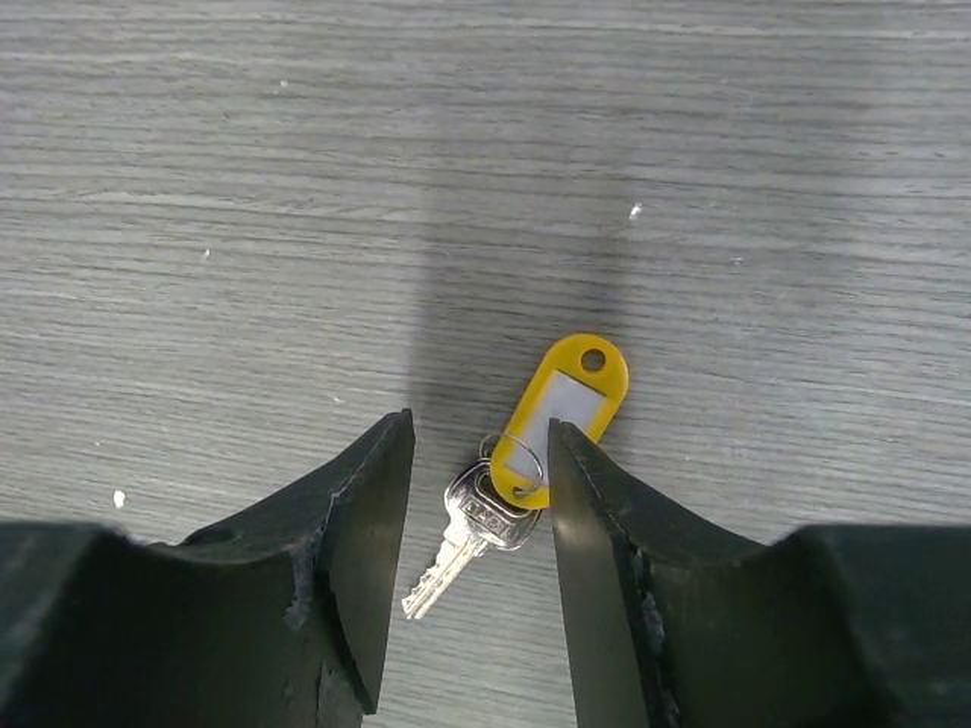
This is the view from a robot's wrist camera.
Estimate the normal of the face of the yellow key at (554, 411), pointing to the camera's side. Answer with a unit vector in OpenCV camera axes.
(-0.20, 0.09, -0.98)
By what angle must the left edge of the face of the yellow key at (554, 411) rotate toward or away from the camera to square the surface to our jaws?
turn it toward the camera by 11 degrees
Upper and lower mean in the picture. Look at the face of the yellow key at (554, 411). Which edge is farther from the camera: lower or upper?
the lower edge
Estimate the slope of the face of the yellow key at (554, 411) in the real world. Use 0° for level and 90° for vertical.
6 degrees
